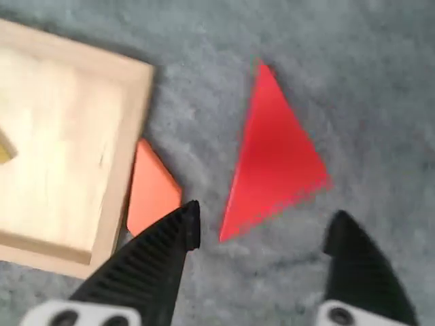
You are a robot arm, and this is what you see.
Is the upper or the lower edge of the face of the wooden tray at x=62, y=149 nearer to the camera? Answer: the upper edge
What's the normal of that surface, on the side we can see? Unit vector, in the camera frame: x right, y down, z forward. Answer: [0.03, 0.31, -0.95]
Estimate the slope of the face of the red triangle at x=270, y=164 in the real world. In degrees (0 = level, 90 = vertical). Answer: 2°
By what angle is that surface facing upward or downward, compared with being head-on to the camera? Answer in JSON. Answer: {"direction": "down", "degrees": 20}
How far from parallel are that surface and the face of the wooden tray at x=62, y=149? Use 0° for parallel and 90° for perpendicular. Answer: 2°
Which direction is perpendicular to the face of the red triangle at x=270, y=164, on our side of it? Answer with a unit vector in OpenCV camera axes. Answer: [0.01, 0.33, -0.95]
